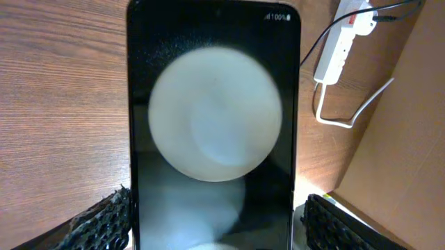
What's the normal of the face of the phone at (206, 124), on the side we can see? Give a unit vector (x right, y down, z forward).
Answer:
(0.09, 0.15, -0.99)
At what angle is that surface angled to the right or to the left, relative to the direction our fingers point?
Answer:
right by 6 degrees
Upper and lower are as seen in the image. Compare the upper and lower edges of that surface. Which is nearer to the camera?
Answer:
upper
